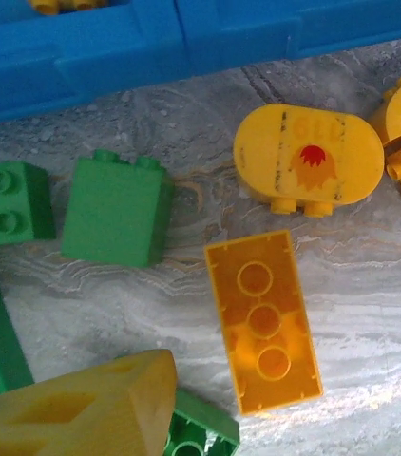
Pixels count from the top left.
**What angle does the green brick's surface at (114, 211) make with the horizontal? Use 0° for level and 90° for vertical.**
0°.

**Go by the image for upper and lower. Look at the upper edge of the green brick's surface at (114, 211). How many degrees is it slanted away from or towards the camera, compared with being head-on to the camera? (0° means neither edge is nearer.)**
4° away from the camera.

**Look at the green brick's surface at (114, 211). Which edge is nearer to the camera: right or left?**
The right edge.

